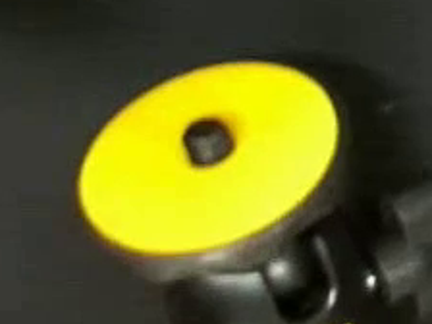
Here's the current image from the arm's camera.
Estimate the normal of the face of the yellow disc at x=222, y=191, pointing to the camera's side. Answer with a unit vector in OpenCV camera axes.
[-0.28, -0.56, -0.78]

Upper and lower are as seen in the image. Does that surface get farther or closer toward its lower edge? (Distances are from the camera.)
closer

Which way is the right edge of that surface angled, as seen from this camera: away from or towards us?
towards

